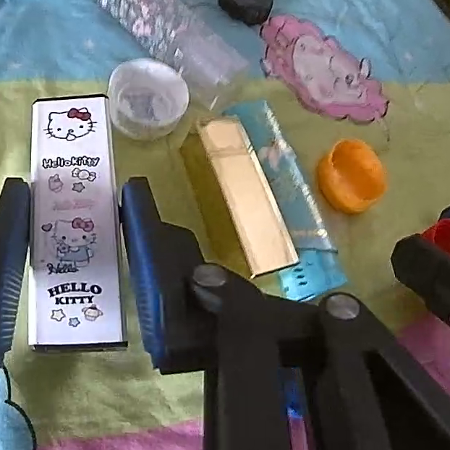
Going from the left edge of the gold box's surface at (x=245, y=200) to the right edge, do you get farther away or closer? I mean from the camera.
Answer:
Farther away
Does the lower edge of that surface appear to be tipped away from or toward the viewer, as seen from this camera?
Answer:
Toward
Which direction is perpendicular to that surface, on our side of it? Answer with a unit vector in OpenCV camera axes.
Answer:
[0.39, -0.42, -0.82]
